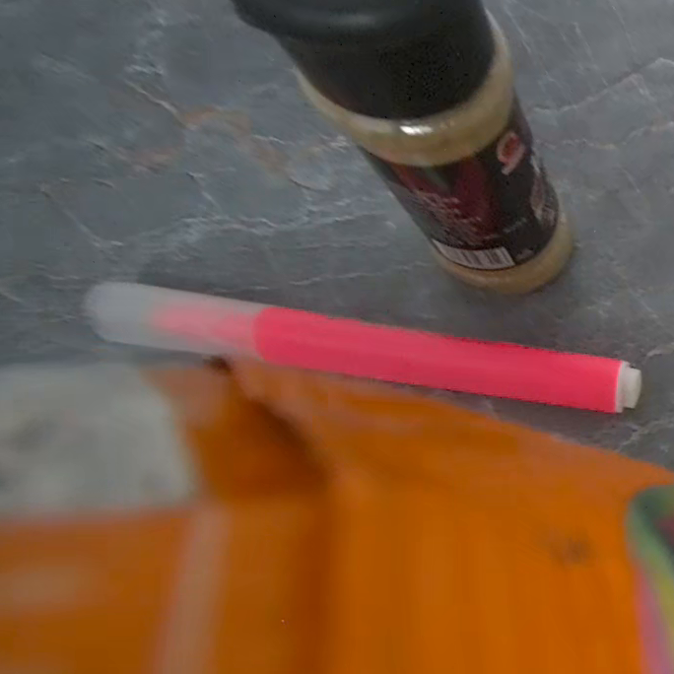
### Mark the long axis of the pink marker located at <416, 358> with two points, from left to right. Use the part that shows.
<83, 310> and <641, 390>

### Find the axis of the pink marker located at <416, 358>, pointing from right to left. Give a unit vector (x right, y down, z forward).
x=-0.89, y=-0.13, z=0.44

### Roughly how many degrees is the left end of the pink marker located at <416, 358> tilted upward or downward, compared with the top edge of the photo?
Up by 8°

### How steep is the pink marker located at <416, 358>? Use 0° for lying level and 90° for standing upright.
1°

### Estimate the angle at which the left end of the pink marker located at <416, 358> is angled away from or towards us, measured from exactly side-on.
Away by 23°

